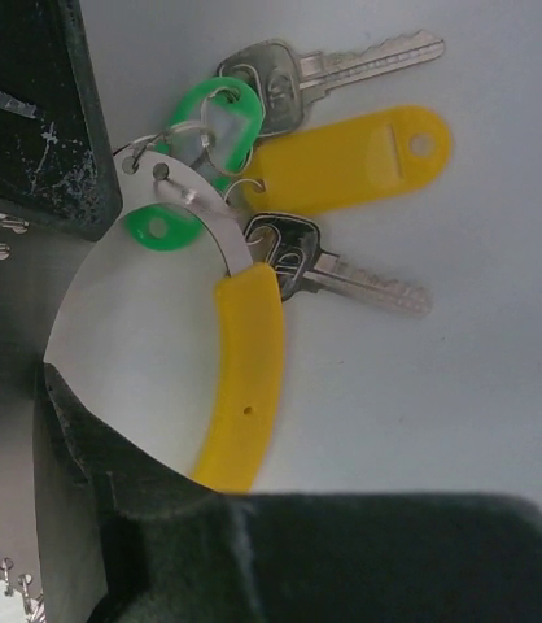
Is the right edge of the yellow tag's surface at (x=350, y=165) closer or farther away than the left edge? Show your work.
Normal (right, down, forward): [0.25, 0.09, -0.96]
Result: Farther away

